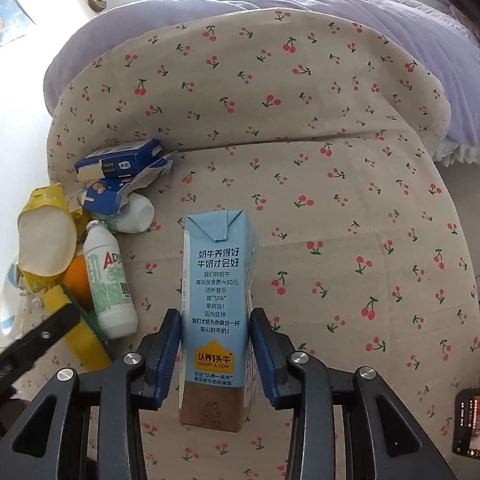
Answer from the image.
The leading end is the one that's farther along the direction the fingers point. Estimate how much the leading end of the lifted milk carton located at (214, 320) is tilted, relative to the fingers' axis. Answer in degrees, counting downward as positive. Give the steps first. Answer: Ends: upper (221, 208); lower (207, 431)
Axis, lower to upper (right, down, forward): x=0.04, y=-0.97, z=0.26
Fingers: x=-0.10, y=-0.19, z=0.98
Result: -65
